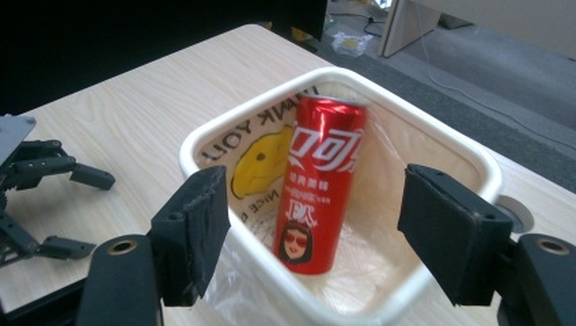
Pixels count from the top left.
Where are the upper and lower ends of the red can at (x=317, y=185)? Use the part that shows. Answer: (x=336, y=99) and (x=297, y=273)
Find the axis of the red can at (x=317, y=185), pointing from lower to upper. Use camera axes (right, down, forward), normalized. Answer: (0.19, -0.96, -0.21)
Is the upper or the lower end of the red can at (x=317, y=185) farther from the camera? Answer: the lower end
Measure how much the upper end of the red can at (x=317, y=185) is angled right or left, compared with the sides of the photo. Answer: right by 12°
